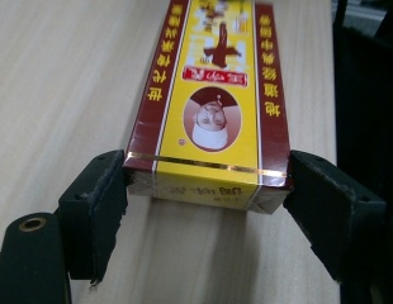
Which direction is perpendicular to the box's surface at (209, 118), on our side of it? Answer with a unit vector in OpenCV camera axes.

x=0.03, y=-0.44, z=-0.90

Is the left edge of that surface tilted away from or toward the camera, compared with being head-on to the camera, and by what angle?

5° toward

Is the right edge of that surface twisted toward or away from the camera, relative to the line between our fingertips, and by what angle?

1° toward

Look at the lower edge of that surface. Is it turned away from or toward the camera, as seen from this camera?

Toward

